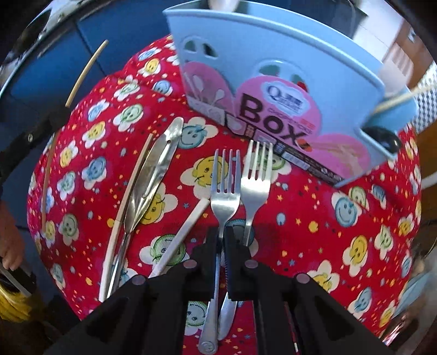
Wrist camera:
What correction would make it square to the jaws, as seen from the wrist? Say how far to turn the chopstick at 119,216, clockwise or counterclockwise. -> Turn it counterclockwise by 19 degrees.
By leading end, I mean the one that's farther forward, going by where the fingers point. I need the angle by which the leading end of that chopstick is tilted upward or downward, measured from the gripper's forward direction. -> Upward by 61 degrees.
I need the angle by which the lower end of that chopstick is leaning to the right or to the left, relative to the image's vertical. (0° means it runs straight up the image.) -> To the left by 17 degrees.
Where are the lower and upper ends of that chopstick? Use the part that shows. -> 102,302 and 153,134
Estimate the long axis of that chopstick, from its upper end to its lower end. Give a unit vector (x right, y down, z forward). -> (-0.29, 0.91, -0.31)
